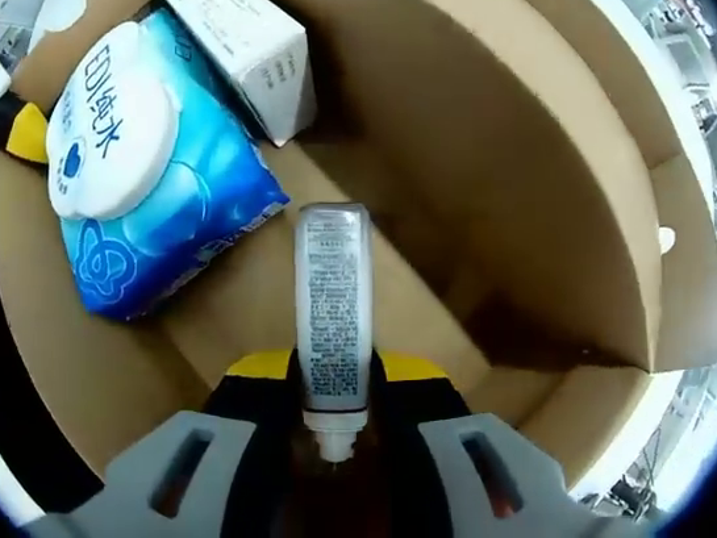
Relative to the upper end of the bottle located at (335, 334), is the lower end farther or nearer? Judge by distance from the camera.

farther

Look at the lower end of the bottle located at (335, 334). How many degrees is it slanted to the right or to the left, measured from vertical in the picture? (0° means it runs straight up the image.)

0°

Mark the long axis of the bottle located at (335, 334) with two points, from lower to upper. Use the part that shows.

(335, 462) and (333, 204)

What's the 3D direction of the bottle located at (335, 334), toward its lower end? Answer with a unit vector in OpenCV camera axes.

x=0.02, y=1.00, z=0.09

